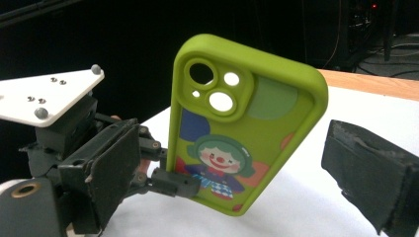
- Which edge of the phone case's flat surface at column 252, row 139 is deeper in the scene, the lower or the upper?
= lower
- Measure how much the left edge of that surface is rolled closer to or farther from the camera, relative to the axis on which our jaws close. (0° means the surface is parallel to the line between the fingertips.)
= 18° farther
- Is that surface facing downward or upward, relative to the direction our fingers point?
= down
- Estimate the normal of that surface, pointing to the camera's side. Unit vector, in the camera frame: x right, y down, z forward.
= (-0.30, 0.66, -0.68)
